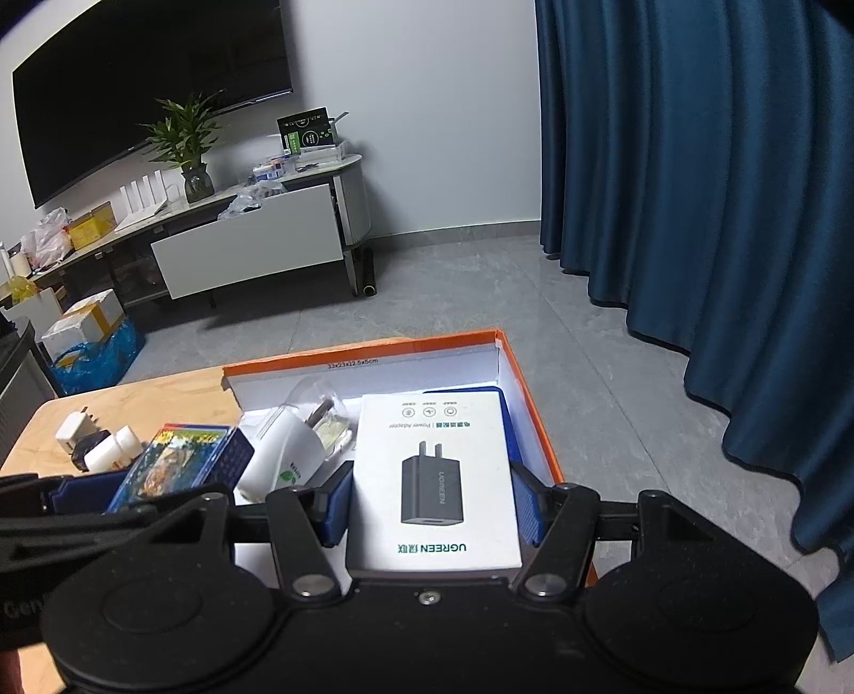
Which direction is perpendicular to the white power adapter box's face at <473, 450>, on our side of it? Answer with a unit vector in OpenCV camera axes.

(-0.04, -0.75, -0.66)

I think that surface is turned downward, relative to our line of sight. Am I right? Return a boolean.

false

